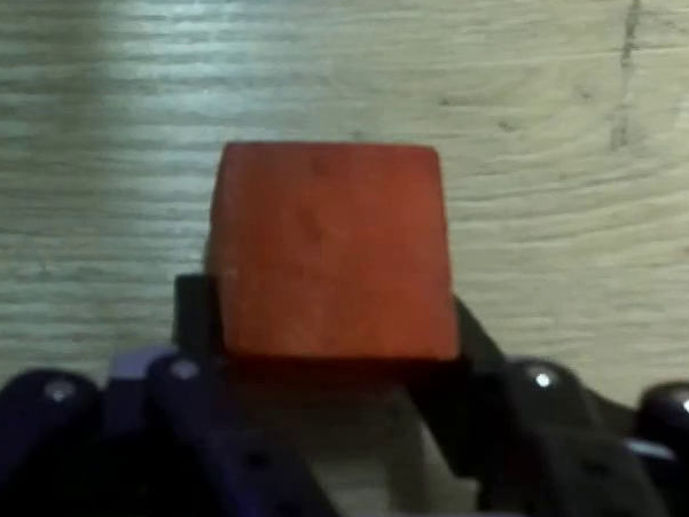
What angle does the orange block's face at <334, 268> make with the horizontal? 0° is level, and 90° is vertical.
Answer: 4 degrees
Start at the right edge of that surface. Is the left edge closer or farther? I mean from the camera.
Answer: closer
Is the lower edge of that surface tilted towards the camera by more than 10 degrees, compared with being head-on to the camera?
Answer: yep
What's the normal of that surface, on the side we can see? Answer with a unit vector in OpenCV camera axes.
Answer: [0.22, -0.36, -0.91]
